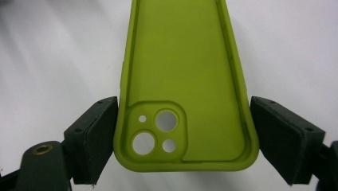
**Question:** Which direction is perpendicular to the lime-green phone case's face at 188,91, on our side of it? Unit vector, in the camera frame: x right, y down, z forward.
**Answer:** [0.02, -0.40, -0.91]

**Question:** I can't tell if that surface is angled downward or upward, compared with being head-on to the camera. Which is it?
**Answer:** Upward.

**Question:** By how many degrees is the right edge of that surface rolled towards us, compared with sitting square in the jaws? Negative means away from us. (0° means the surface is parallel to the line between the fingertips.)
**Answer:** 0

